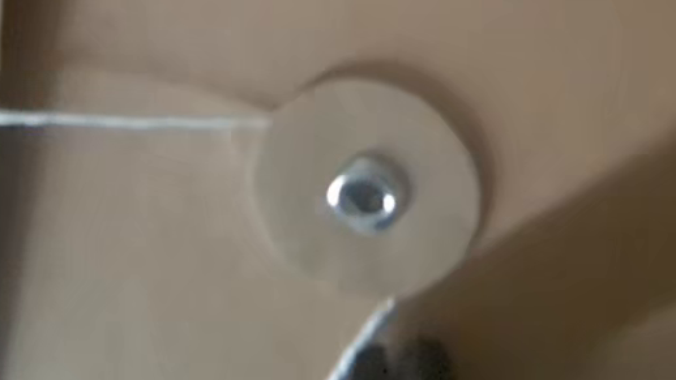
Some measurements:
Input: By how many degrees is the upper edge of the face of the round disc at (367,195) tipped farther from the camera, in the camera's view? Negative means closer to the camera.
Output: -35
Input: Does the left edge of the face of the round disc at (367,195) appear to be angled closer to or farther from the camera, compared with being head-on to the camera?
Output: Farther from the camera
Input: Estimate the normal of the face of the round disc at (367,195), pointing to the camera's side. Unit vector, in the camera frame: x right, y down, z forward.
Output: x=-0.18, y=0.57, z=-0.80
